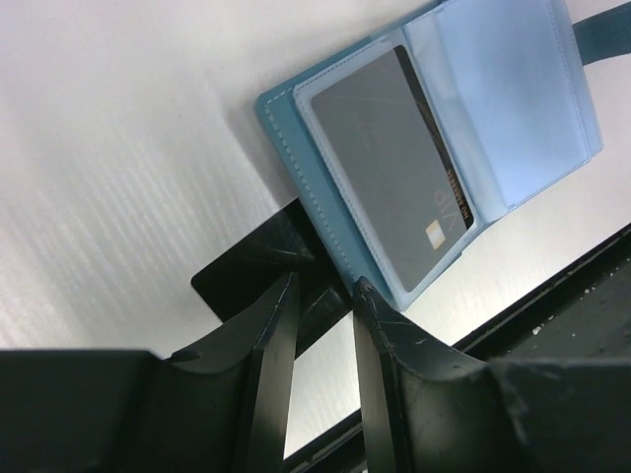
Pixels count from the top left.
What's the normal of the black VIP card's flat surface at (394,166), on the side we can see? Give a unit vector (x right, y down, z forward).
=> x=0.46, y=0.08, z=-0.89
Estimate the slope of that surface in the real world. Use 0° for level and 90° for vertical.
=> 5 deg
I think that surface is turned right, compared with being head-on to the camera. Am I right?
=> Yes
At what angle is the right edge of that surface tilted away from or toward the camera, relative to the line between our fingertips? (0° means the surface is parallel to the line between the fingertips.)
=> Away from the camera by 29 deg
